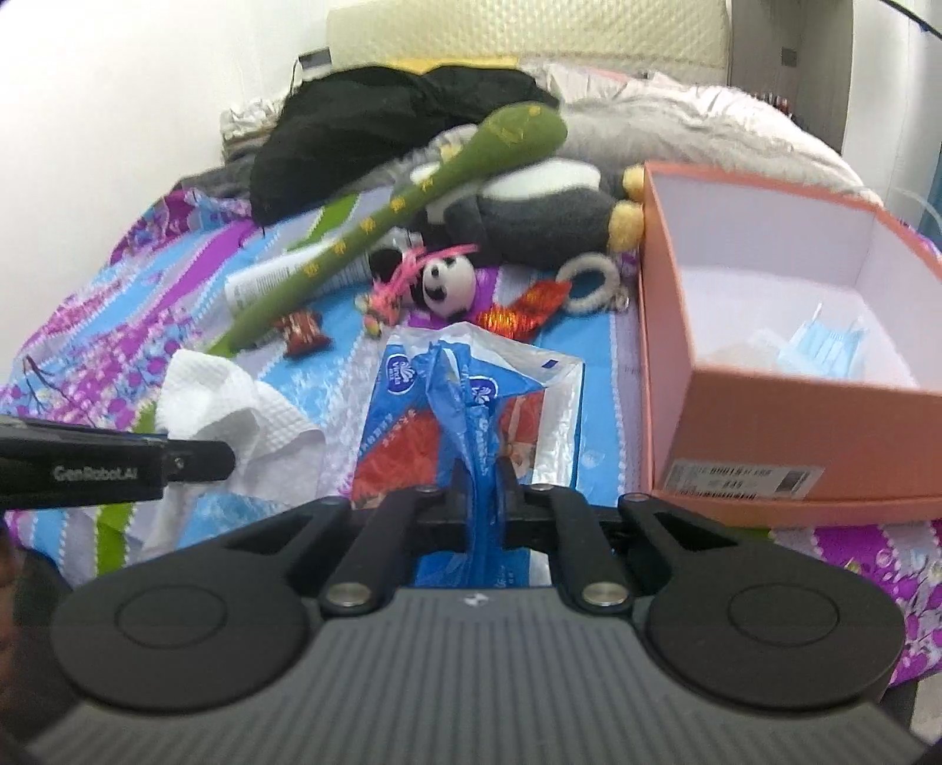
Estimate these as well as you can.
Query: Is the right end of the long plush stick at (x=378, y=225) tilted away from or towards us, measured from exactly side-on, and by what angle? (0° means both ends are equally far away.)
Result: Away by 5 degrees
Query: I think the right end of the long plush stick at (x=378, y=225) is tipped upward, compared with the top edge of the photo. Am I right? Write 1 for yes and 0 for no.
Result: 1
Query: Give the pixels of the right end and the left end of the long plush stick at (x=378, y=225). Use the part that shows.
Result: (x=557, y=112) and (x=215, y=359)
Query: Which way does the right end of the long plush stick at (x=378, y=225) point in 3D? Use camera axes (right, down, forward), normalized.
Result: (0.79, -0.61, 0.03)
